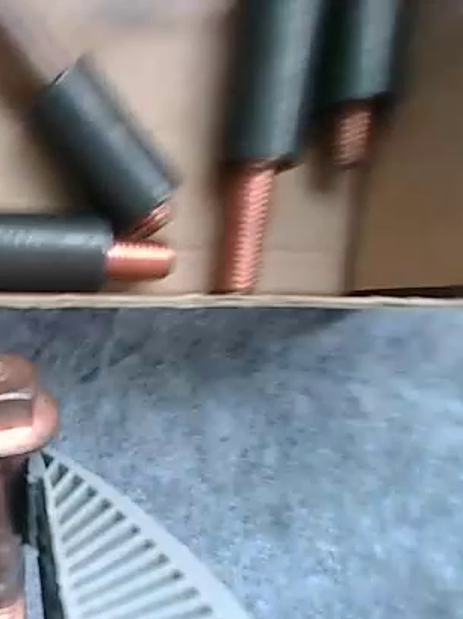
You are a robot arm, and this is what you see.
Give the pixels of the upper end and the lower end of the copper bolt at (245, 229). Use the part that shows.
(252, 163) and (238, 292)
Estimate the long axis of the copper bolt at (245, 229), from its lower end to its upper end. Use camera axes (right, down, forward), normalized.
x=0.08, y=-0.99, z=-0.13
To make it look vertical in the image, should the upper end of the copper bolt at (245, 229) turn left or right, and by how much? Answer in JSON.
{"turn": "left", "degrees": 6}
